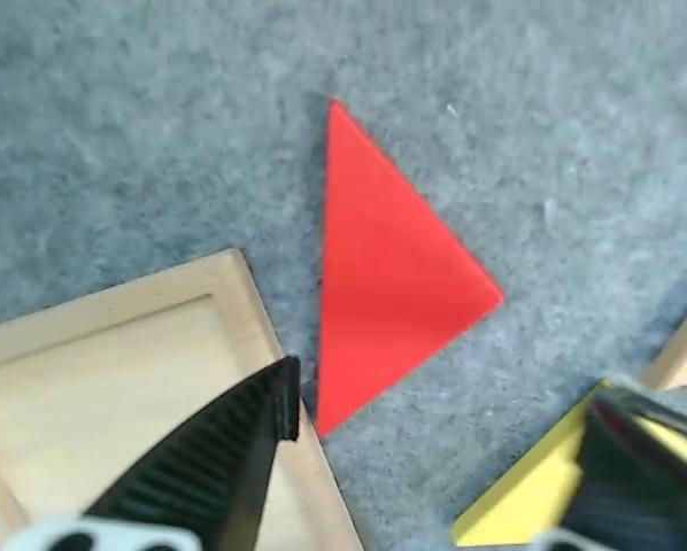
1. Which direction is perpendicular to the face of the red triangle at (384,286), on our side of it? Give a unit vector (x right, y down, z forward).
x=-0.12, y=0.29, z=-0.95
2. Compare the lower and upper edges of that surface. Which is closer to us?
upper
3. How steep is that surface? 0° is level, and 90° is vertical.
2°
